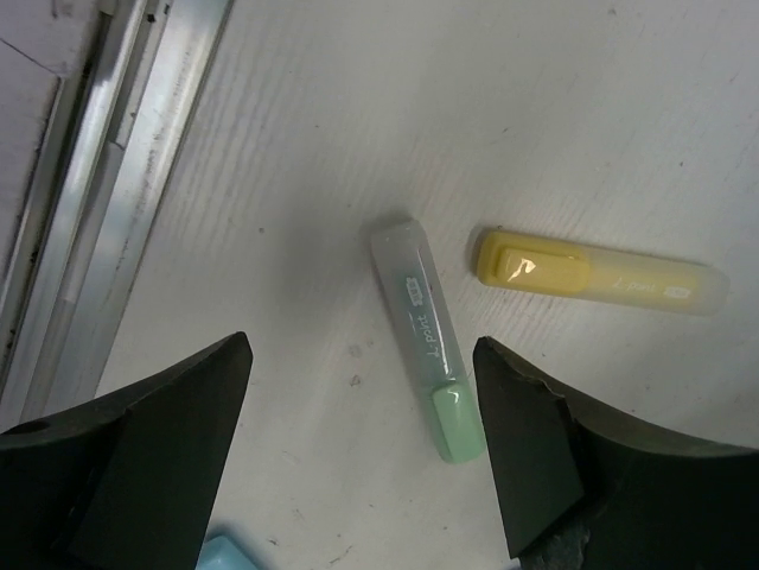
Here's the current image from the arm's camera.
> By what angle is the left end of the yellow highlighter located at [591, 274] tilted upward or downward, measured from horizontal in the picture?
9 degrees upward
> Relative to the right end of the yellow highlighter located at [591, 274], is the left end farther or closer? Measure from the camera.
Closer
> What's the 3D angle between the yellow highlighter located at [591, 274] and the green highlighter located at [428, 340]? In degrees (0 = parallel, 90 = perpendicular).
63 degrees
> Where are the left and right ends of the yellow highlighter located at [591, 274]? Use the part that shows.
[478, 257] and [727, 295]
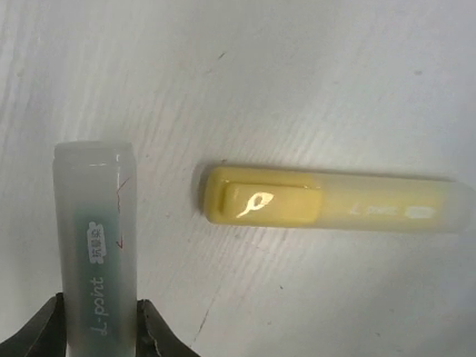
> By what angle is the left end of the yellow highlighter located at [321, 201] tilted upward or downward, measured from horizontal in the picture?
3 degrees upward
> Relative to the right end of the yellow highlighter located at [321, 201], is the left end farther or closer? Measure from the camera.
Closer
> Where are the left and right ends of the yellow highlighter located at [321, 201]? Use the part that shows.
[200, 193] and [473, 209]
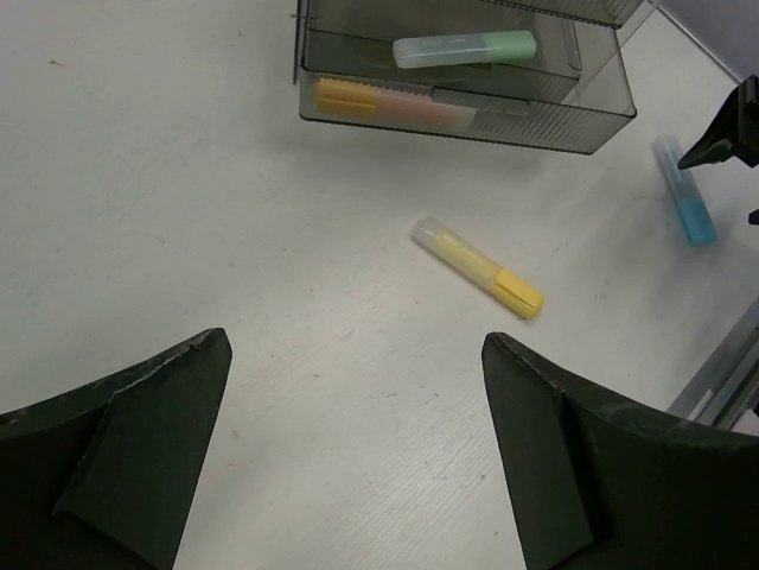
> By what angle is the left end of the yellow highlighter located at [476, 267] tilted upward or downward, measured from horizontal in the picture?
36 degrees upward
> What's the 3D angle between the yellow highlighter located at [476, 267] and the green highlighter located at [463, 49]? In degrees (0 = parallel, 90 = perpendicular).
49 degrees
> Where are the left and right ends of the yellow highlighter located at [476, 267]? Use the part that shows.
[415, 224] and [539, 312]
